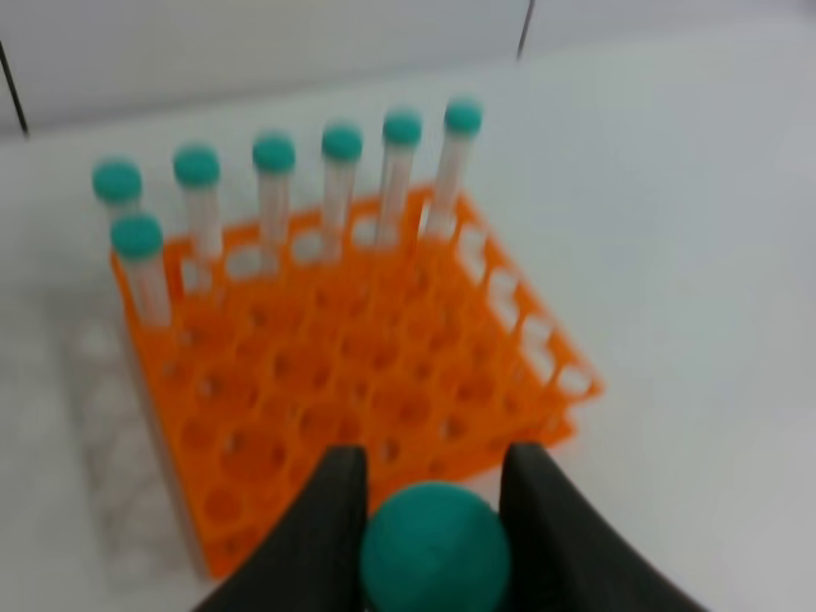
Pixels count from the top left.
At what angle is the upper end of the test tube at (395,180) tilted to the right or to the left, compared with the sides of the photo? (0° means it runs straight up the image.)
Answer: Right by 9 degrees
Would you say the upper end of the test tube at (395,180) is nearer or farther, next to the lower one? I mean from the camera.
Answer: Nearer
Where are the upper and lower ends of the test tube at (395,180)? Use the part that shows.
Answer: (405,111) and (385,247)
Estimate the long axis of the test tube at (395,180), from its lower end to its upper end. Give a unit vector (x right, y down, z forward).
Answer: (0.13, -0.62, -0.77)
